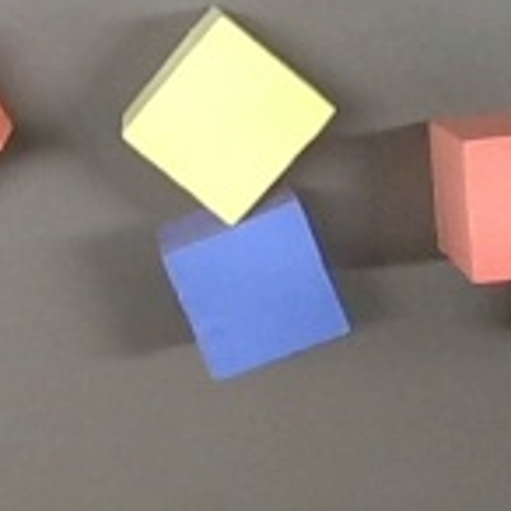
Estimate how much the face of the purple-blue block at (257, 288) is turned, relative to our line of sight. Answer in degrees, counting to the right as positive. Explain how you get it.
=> Normal (right, down, forward): [0.10, 0.24, -0.97]
Result: 6
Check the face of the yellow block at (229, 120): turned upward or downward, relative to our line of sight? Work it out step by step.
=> Normal (right, down, forward): [0.10, 0.24, -0.97]
Result: Down.
